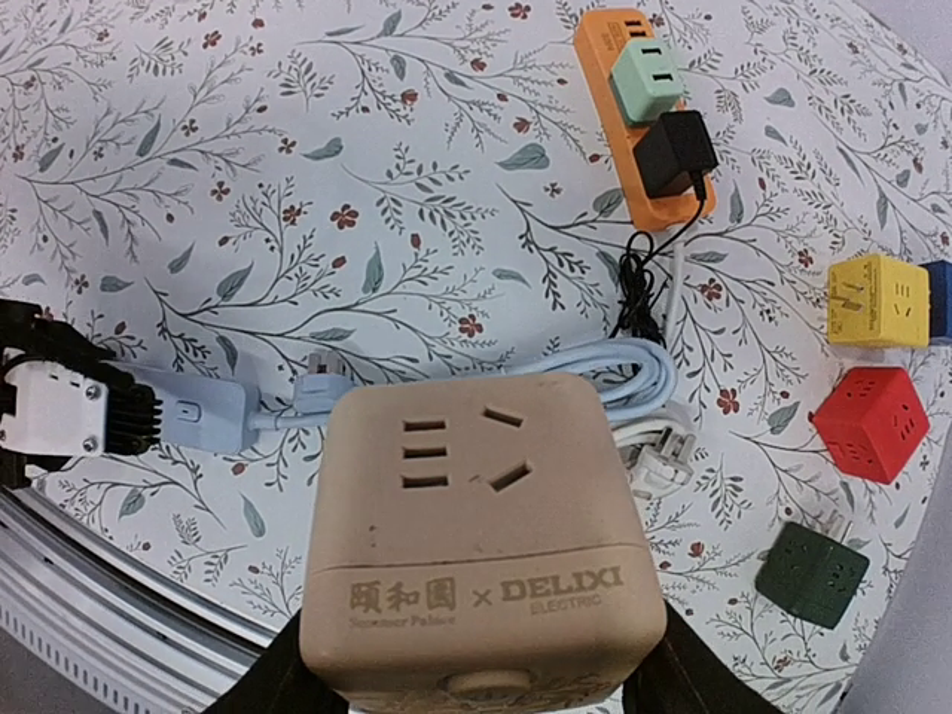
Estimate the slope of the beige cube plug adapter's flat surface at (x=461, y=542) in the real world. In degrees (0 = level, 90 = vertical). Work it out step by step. Normal (right, down, forward): x=-0.05, y=-0.76, z=-0.64
Up: x=0.04, y=-0.02, z=-1.00
Result: 49°.
